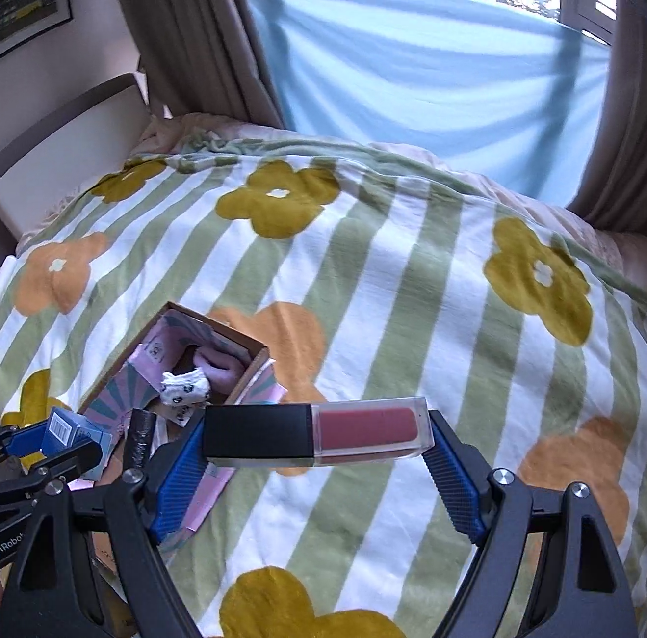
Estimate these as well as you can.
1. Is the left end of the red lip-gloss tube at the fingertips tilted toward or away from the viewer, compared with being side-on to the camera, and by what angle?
1 deg toward
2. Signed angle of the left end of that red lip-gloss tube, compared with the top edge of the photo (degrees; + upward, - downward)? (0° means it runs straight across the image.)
-3
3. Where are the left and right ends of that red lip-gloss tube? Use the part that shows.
(x=202, y=436) and (x=432, y=425)
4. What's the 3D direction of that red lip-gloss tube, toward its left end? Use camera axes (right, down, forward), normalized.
[-1.00, 0.04, -0.05]
